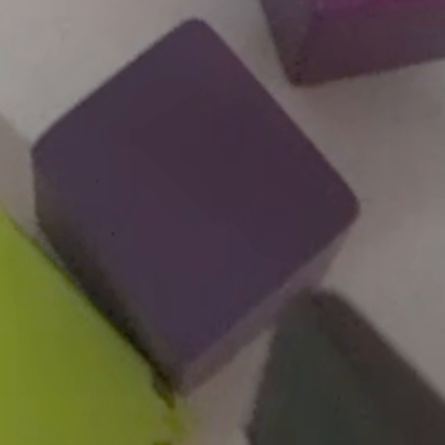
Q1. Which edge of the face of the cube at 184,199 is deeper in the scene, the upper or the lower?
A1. the upper edge

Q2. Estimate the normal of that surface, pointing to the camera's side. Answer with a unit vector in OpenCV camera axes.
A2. (0.11, -0.18, -0.98)

